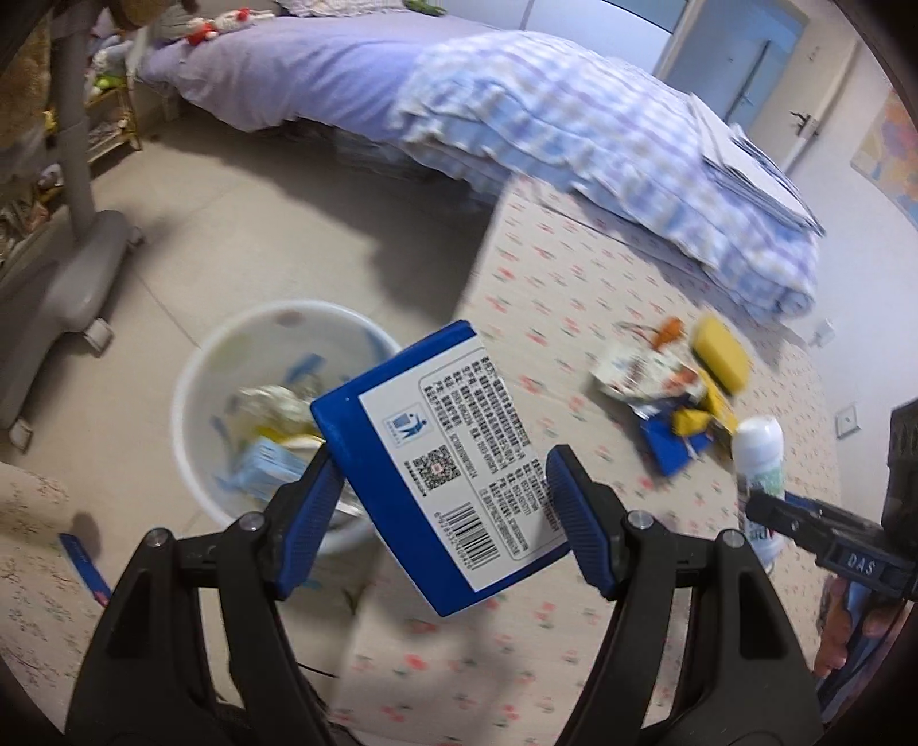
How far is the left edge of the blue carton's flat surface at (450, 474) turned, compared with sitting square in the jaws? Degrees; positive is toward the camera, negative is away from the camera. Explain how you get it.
Normal (right, down, forward): [0.17, -0.01, -0.99]
Line between the fingertips: [1.00, 0.01, 0.05]
Result: 7
